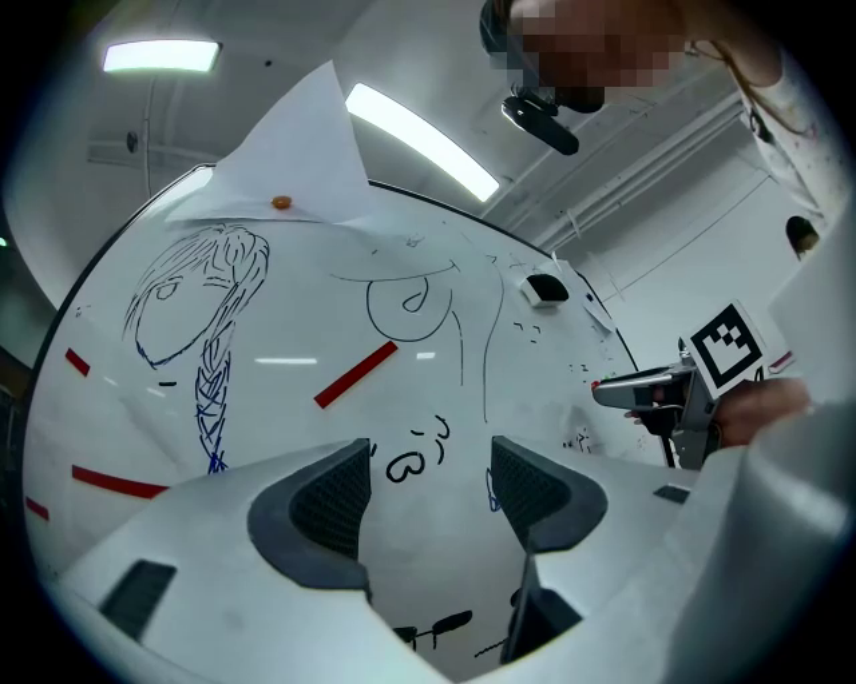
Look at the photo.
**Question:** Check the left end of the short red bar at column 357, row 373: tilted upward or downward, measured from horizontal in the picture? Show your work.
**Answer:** Ends: left column 318, row 404; right column 394, row 344
Result: down

